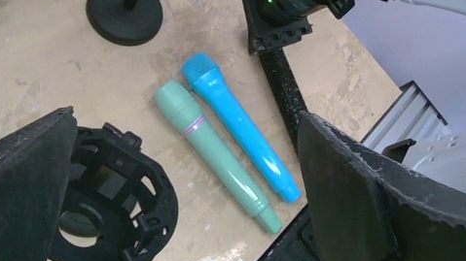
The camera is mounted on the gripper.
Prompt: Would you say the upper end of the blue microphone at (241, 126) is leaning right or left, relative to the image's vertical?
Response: left

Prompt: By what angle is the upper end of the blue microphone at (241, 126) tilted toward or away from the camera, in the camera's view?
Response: toward the camera by 8°

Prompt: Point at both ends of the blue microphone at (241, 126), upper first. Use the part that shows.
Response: (191, 57) and (295, 200)

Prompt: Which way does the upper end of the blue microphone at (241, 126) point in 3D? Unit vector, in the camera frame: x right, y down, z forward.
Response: x=-0.59, y=-0.80, z=-0.13

